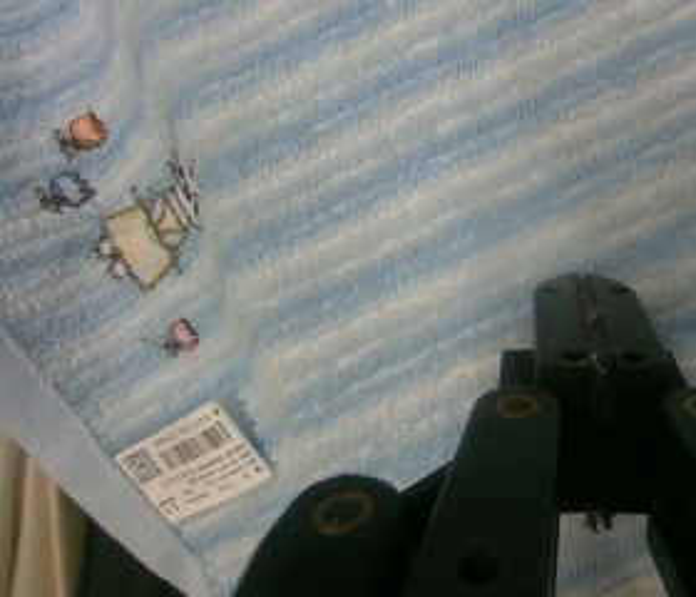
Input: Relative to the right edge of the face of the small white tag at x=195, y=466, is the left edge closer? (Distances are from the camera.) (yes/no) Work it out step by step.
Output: Normal (right, down, forward): x=-0.36, y=-0.01, z=-0.93
Result: no
